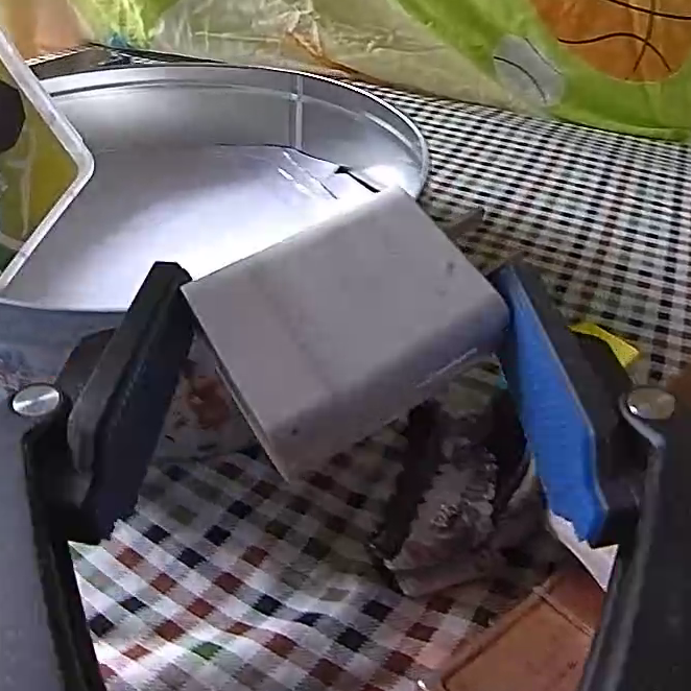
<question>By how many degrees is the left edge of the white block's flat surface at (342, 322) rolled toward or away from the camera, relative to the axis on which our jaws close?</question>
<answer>toward by 1°</answer>
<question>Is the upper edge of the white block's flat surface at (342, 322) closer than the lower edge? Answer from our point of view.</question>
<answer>no</answer>
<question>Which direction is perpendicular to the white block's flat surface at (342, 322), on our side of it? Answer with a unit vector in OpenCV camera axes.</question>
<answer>[0.04, -0.41, -0.91]</answer>
